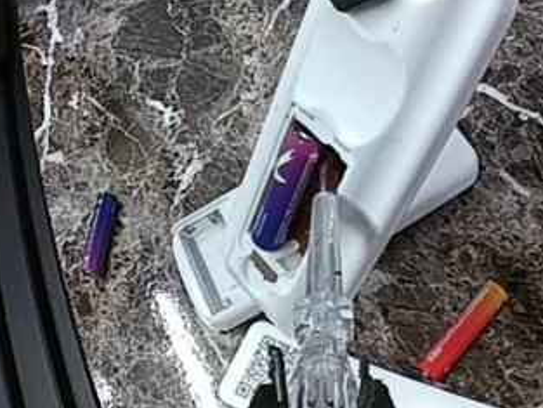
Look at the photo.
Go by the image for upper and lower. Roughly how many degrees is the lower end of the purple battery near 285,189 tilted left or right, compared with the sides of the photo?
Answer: 22° left
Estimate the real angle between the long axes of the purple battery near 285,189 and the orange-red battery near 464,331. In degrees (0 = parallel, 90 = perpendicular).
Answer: 46°
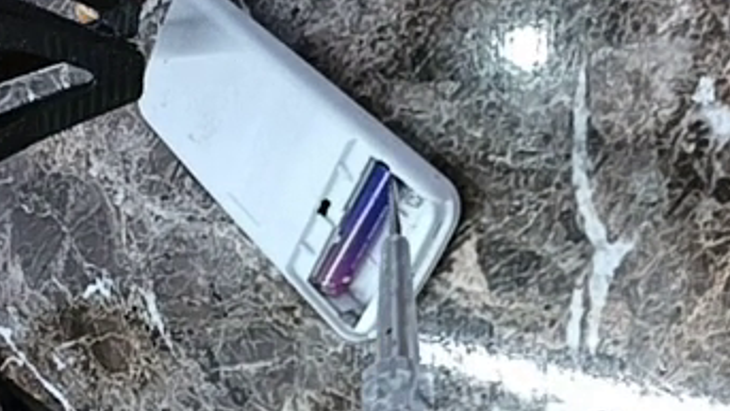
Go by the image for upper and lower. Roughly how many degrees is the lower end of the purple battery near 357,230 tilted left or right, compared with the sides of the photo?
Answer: 27° left
